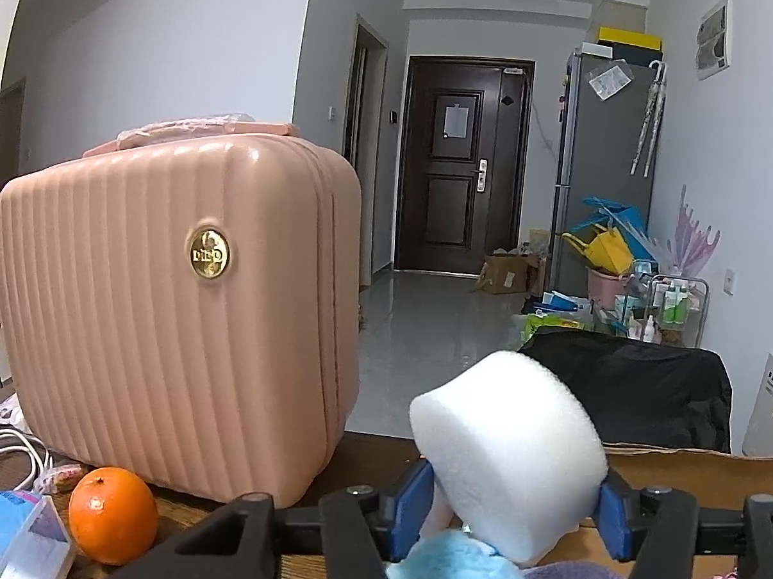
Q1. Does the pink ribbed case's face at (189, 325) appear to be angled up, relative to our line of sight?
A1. no

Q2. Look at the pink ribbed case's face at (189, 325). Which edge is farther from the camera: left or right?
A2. left

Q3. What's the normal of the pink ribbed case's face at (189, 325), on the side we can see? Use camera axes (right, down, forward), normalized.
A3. (-0.22, 0.23, -0.95)

